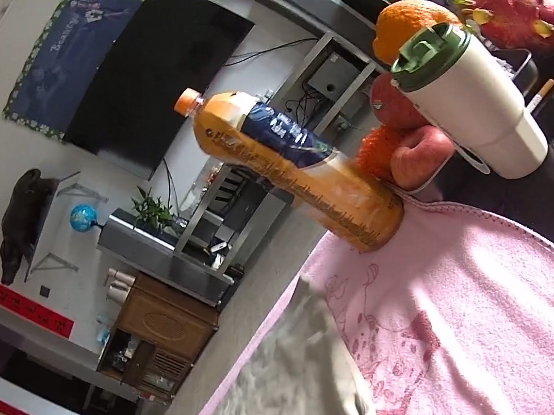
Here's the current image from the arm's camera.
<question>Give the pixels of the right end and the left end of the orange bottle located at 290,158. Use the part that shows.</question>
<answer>395,232 and 180,95</answer>
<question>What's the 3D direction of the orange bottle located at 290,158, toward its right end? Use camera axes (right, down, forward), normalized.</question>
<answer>(0.83, 0.53, 0.18)</answer>
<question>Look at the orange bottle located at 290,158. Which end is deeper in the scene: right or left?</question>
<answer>Right</answer>
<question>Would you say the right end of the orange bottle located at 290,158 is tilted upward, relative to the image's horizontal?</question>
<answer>No</answer>
